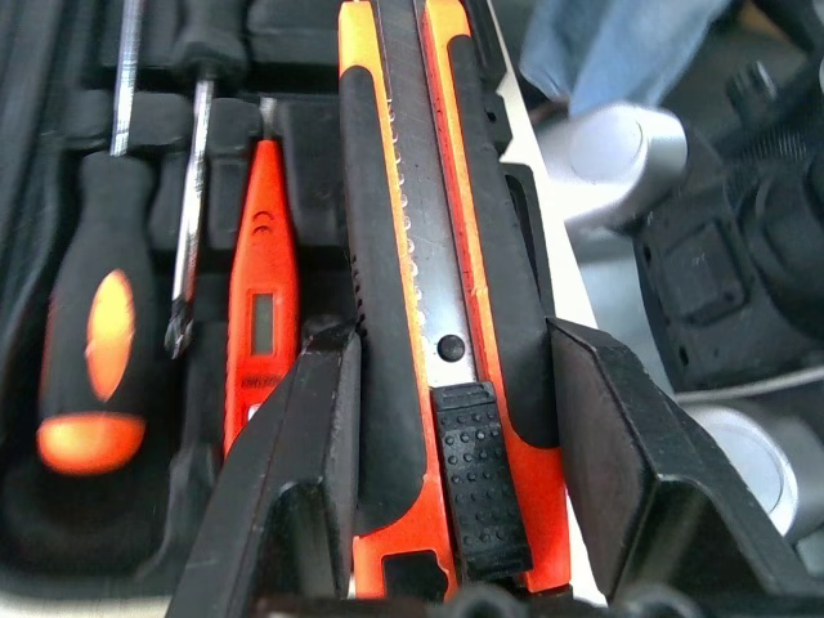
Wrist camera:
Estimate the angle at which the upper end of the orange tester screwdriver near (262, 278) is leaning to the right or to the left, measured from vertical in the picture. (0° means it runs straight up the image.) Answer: 3 deg right
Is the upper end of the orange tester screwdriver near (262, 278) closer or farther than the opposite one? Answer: farther
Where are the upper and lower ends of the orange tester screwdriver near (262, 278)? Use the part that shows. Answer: (272, 99) and (254, 452)
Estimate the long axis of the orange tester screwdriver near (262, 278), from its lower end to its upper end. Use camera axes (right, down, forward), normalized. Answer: (-0.08, -0.90, 0.43)
